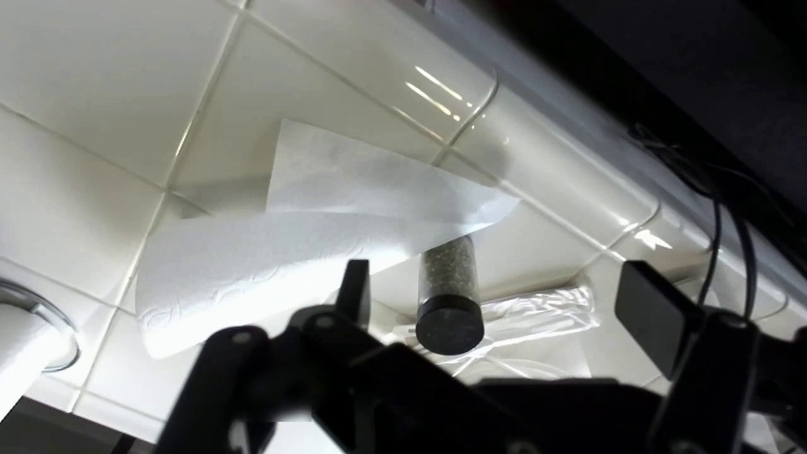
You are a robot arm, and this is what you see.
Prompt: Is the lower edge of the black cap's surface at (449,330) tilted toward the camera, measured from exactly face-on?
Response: no

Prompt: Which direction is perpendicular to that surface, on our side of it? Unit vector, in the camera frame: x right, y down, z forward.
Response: [-0.06, 0.52, -0.85]

